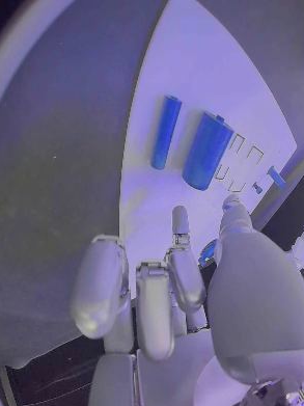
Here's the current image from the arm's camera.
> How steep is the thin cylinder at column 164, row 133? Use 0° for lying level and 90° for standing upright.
1°
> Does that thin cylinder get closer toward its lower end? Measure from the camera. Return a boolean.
false
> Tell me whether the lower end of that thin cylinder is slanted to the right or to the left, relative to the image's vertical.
left
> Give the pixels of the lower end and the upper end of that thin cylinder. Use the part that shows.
column 156, row 168 and column 175, row 98
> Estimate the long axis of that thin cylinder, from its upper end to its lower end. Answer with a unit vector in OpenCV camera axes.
x=-0.18, y=0.78, z=0.60
